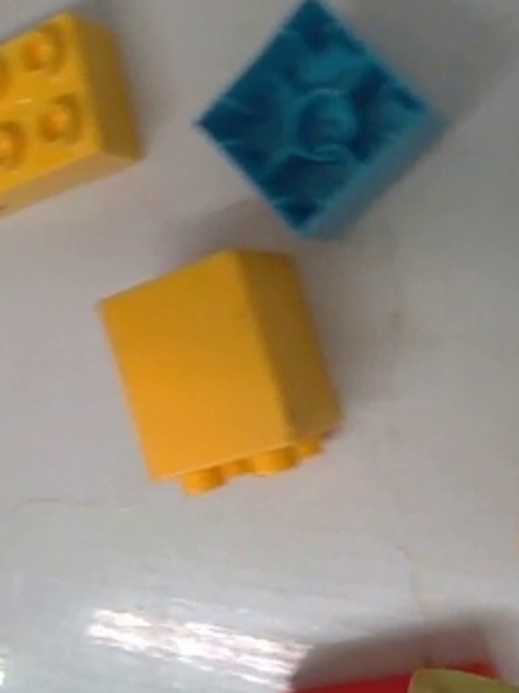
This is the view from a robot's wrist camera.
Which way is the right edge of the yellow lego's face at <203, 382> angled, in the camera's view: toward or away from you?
Toward me.

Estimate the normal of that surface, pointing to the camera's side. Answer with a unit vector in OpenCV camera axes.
[-0.35, 0.06, -0.94]

